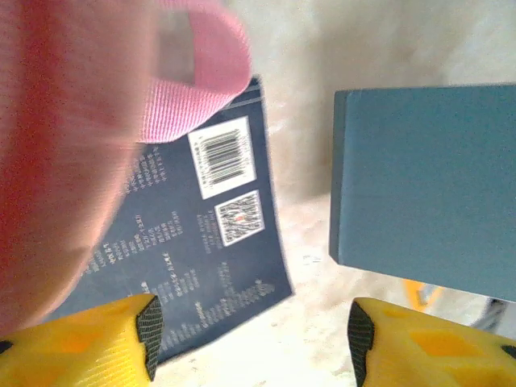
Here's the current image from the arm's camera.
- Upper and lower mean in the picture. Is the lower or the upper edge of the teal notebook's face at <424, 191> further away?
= lower
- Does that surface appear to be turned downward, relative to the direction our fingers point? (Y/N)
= N
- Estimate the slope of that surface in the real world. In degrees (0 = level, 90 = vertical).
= 64°
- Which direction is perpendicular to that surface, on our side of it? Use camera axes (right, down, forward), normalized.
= x=-0.52, y=0.26, z=-0.82
